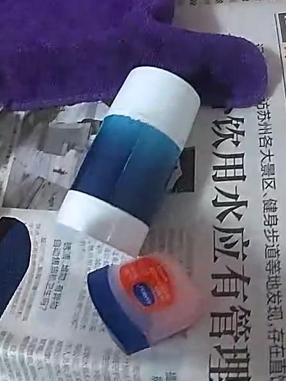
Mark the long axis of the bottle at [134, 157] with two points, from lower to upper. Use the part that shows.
[97, 241] and [172, 74]

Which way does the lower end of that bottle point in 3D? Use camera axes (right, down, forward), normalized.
[-0.38, 0.89, -0.23]

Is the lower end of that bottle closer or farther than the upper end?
Closer

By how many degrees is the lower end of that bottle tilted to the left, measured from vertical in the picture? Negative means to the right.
24

